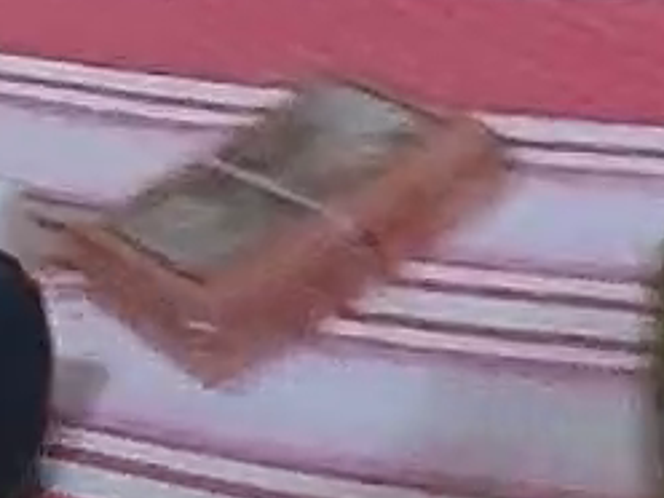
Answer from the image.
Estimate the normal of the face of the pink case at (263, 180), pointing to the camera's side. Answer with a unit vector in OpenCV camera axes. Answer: [-0.13, -0.75, -0.65]
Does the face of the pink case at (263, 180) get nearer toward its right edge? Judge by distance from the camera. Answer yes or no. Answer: yes
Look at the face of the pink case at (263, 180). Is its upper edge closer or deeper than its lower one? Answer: deeper
